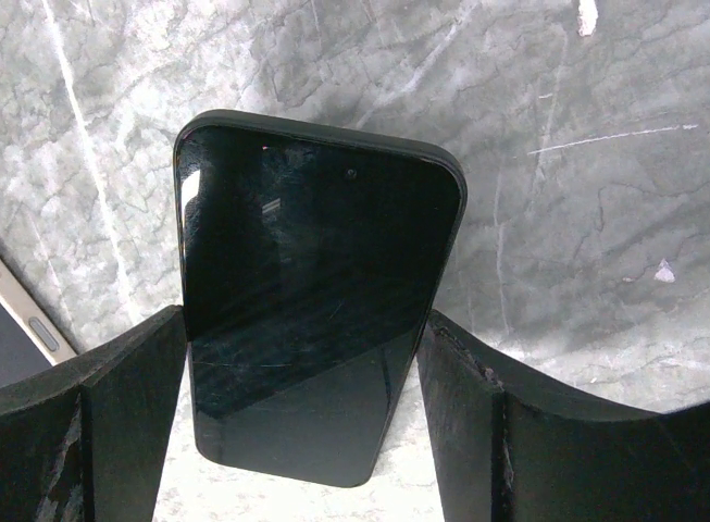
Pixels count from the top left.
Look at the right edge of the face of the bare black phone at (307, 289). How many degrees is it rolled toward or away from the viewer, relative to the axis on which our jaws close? Toward by 7 degrees
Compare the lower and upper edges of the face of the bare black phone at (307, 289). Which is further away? Lower
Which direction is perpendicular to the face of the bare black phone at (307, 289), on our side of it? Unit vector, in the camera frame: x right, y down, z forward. (-0.07, 0.58, -0.81)
